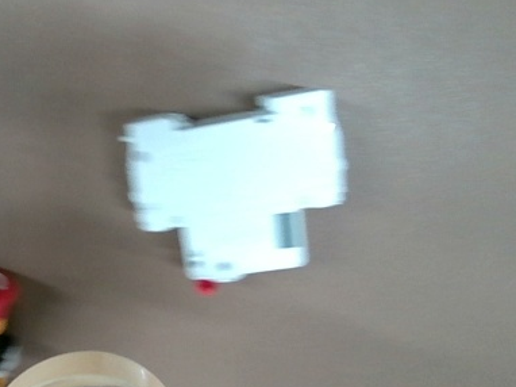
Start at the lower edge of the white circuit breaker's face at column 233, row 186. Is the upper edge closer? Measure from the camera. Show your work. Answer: Normal (right, down, forward): x=0.13, y=0.22, z=-0.97
Result: yes
